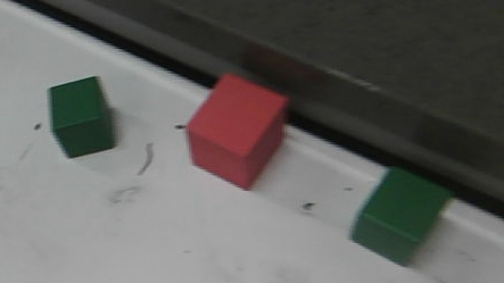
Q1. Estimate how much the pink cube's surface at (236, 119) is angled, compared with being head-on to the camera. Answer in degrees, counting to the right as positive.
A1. -5

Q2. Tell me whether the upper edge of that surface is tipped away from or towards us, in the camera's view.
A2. away

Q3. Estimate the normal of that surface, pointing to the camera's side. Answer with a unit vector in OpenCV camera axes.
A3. (-0.05, -0.51, -0.86)

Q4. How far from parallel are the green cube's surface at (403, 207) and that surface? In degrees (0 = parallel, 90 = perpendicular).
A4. 2 degrees

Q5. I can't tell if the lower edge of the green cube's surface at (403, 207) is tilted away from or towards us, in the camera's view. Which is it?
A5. towards

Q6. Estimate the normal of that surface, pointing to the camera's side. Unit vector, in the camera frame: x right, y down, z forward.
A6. (-0.08, -0.50, -0.86)

